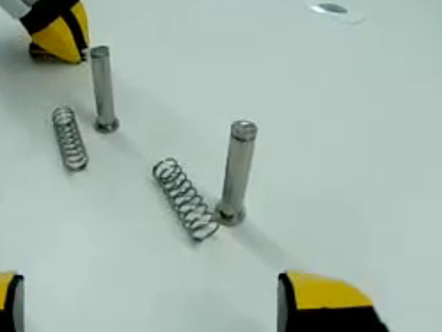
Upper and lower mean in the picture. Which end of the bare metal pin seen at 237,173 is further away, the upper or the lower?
Lower.

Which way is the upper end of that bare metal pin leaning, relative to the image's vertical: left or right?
Right.

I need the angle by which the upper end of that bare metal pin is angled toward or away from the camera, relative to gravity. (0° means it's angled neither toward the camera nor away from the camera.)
Toward by 1°.

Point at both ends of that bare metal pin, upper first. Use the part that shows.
244,120 and 228,225

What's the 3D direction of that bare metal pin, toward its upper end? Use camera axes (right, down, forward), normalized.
(0.08, -0.72, -0.69)

